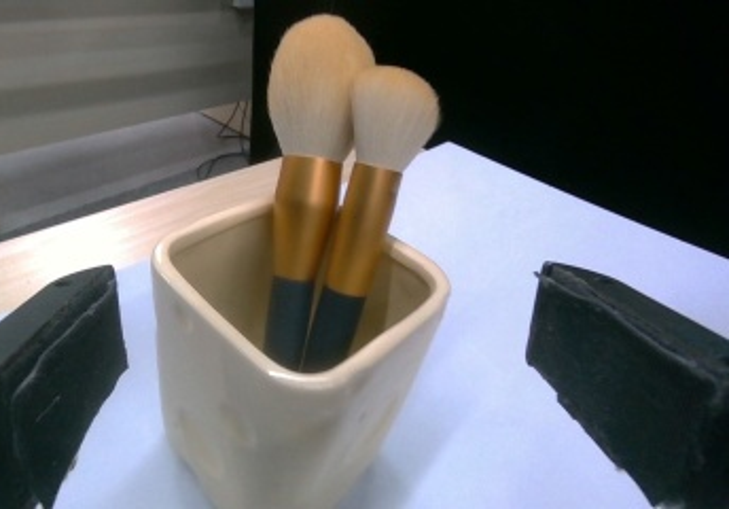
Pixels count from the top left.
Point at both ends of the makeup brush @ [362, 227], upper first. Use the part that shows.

[409, 69] and [319, 374]

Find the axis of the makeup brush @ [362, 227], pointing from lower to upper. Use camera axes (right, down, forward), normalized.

(0.28, -0.94, -0.18)

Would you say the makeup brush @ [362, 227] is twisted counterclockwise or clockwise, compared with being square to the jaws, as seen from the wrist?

Clockwise

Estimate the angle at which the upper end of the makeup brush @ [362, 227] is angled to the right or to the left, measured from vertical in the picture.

16 degrees to the right

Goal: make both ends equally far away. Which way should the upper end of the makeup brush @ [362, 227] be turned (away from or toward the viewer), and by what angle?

Turn it 8 degrees away from the viewer

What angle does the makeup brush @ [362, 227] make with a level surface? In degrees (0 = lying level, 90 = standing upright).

65 degrees

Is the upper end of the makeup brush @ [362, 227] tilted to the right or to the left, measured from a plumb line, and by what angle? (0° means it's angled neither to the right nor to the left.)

1 degree to the right

